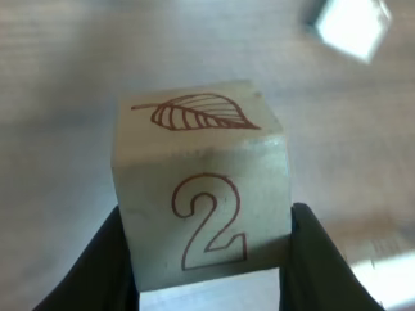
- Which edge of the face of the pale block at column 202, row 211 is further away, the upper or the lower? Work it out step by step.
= Normal (right, down, forward): (0.10, 0.43, -0.90)
Result: lower
